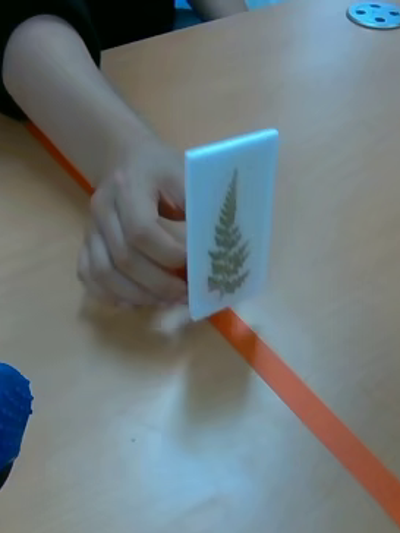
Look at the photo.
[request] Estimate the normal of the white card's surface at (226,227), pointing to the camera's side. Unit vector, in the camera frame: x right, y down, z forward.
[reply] (0.52, 0.52, -0.68)
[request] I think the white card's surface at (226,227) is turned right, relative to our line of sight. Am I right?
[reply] Yep.
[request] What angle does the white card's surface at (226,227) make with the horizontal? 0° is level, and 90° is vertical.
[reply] 83°.
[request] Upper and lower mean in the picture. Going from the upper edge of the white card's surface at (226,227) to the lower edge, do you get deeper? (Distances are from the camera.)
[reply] Yep.
